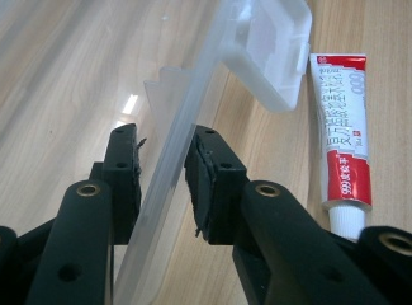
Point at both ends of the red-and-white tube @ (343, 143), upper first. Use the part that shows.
(340, 48) and (347, 238)
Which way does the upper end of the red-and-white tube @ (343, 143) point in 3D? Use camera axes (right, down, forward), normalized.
x=0.19, y=-0.85, z=0.49
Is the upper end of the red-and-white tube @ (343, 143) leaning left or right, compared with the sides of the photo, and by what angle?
2° left
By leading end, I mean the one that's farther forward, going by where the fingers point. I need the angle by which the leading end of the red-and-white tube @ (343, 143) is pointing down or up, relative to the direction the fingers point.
45° up
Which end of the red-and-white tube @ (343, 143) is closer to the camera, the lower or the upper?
the lower end
